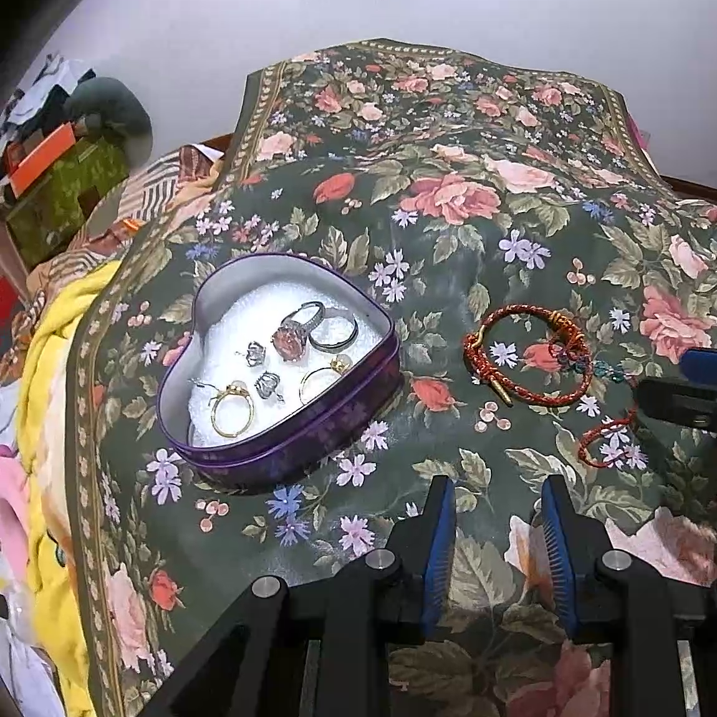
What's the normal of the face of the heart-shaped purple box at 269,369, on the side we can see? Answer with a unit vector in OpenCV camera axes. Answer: (-0.18, -0.63, -0.76)
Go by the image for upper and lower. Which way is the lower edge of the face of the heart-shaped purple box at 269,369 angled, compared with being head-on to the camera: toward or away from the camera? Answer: toward
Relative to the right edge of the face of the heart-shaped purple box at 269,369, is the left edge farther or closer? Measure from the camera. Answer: farther
